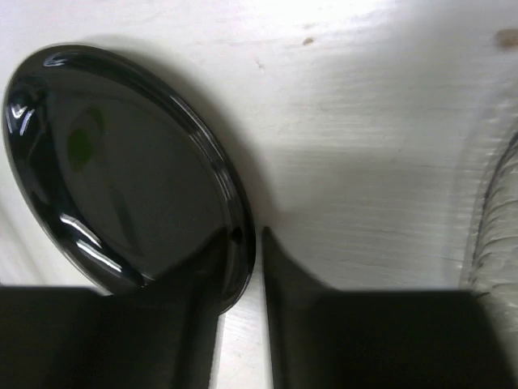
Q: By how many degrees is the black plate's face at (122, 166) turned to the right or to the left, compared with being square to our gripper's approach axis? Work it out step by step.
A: Normal (right, down, forward): (-0.38, 0.46, -0.80)
Fingers: (0.01, -0.77, 0.64)
Result: Left by 23°
